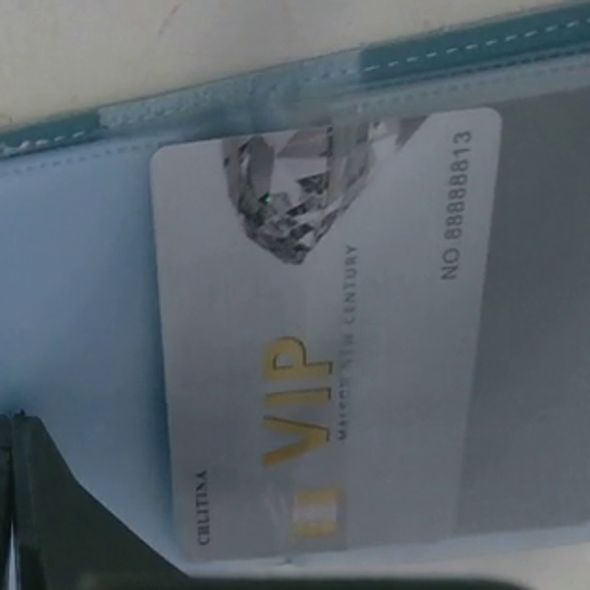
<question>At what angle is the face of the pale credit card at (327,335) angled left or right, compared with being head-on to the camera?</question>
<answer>18 degrees right</answer>
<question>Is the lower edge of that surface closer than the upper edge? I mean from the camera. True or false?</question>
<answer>False</answer>
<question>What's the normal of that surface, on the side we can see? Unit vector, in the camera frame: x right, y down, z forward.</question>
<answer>[0.26, 0.38, -0.89]</answer>
